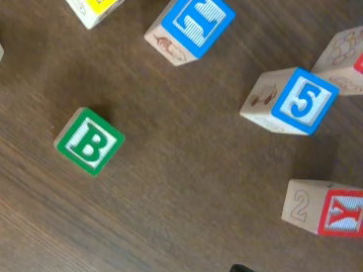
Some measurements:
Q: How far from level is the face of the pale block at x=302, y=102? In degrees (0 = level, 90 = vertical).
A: 1°.
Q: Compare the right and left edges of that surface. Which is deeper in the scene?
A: Right.
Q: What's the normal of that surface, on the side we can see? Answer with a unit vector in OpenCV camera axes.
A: (0.37, 0.08, -0.93)
